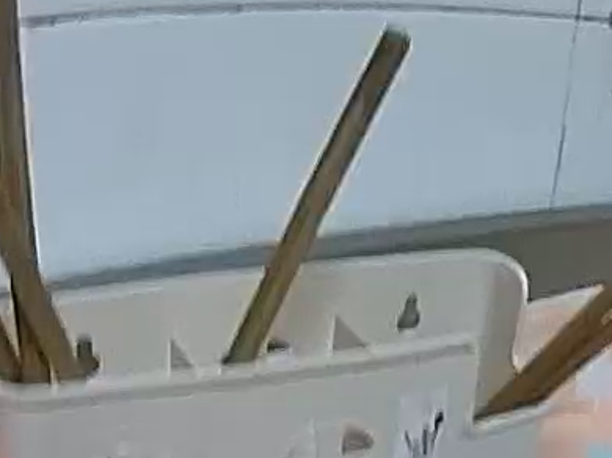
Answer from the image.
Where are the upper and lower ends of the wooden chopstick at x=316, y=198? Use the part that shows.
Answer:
x=400, y=29 and x=234, y=368
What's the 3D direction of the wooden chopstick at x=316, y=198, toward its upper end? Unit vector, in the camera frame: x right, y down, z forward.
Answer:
[0.42, -0.88, -0.23]
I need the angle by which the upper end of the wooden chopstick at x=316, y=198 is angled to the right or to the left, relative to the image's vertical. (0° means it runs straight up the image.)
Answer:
26 deg right
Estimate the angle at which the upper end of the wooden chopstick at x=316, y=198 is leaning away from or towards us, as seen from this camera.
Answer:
12 deg towards
